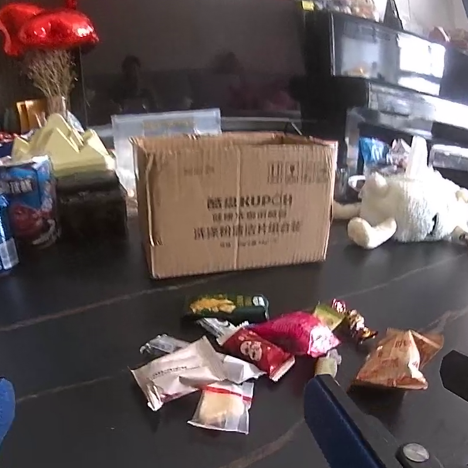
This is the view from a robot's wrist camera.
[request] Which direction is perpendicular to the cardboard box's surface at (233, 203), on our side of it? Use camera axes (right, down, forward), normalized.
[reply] [0.30, 0.38, -0.87]
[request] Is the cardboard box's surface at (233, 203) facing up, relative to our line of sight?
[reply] no
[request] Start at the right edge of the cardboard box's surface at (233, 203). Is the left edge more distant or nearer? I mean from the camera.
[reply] nearer
